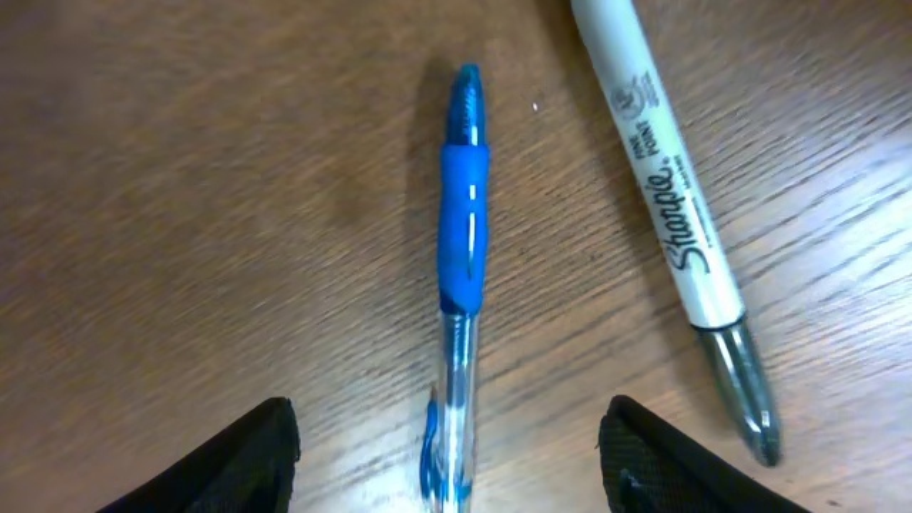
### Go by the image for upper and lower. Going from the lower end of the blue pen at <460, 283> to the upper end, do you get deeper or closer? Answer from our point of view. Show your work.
Ends: upper <471, 64>; lower <448, 512>
Axis, lower to upper (right, down, forward): [0.04, -0.92, -0.39]
Result: Closer

